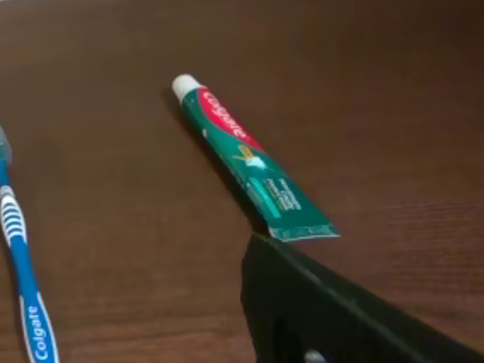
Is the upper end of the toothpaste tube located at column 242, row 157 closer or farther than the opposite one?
Farther
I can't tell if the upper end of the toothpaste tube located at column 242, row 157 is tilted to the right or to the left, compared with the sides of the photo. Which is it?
Left
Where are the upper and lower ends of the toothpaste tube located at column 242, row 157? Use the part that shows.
column 178, row 78 and column 316, row 247
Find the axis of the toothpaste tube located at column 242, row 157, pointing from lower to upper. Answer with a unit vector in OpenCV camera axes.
x=-0.46, y=-0.67, z=0.58
